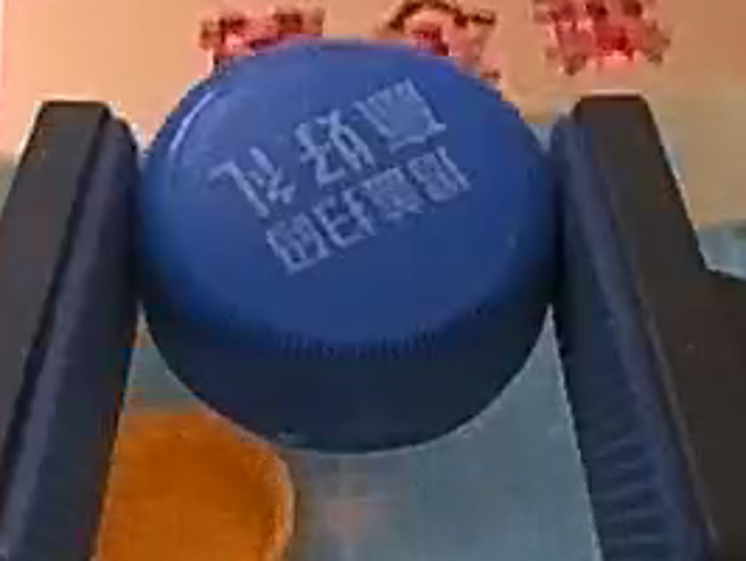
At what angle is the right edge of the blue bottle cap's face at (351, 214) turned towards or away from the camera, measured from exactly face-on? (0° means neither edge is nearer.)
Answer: Away by 3°
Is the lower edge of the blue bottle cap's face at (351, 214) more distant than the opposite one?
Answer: No
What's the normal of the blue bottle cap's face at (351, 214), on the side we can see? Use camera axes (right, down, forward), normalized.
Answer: (0.06, -0.43, -0.90)
